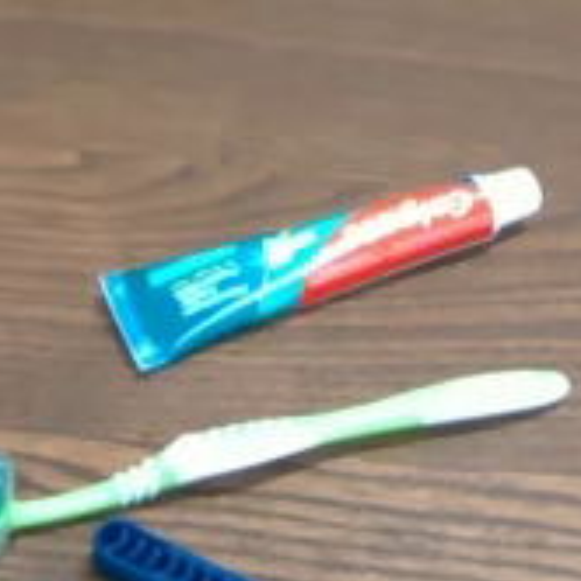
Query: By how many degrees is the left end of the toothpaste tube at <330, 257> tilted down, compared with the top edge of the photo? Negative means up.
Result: 18
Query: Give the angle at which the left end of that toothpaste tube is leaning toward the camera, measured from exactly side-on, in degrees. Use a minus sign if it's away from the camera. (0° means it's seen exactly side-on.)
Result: 22
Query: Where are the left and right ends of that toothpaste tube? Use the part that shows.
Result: <113, 327> and <539, 189>
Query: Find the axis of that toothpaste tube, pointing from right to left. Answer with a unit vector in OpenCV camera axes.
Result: x=-0.90, y=0.29, z=-0.32
